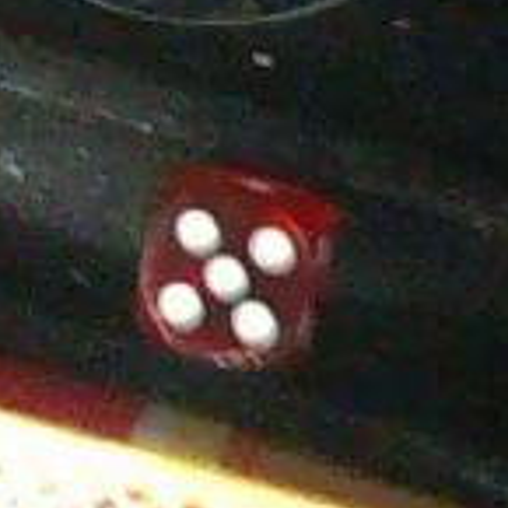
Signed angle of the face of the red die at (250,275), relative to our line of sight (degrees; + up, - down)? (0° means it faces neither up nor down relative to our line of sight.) -6
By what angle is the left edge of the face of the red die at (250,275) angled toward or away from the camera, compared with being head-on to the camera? 7° away.
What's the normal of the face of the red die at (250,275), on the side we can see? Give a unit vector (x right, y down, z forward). [-0.11, 0.08, -0.99]
